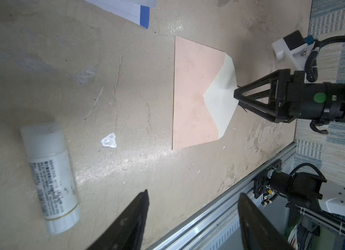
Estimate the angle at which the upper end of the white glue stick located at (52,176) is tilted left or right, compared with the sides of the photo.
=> left by 11°
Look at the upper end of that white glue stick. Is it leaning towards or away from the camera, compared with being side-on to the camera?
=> towards
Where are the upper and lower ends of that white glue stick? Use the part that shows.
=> (42,124) and (63,231)
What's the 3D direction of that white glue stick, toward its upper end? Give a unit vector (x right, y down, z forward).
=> [-0.04, -0.98, -0.21]
